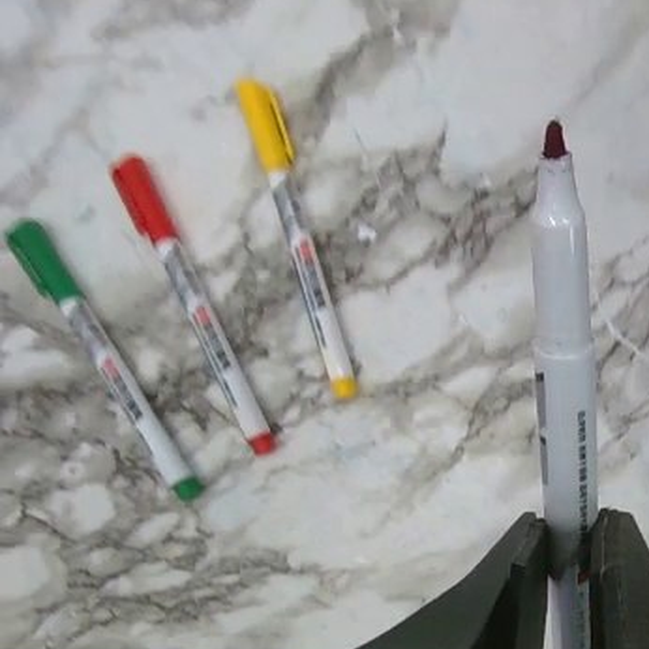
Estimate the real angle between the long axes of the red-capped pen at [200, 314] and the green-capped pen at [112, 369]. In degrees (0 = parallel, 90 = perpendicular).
8 degrees.
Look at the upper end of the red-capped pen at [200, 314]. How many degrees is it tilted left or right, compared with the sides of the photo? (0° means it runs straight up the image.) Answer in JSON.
{"direction": "left", "degrees": 26}
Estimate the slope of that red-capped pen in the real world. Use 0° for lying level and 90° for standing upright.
0 degrees.
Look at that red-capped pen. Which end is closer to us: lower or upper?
The lower end.
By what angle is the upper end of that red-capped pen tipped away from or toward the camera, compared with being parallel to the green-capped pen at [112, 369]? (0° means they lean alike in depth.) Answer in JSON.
{"direction": "toward", "degrees": 4}
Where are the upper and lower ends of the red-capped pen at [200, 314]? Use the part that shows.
[123, 157] and [267, 452]
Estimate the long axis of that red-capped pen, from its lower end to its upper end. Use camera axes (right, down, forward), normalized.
[-0.39, -0.87, 0.31]
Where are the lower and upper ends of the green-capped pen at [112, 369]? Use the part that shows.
[194, 497] and [16, 222]
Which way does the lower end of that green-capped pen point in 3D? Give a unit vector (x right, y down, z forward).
[0.49, 0.79, -0.36]
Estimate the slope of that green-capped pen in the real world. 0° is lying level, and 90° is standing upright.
0 degrees.
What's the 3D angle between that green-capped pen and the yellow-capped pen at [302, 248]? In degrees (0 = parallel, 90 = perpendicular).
17 degrees.
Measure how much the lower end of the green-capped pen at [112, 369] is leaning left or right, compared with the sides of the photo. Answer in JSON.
{"direction": "right", "degrees": 33}
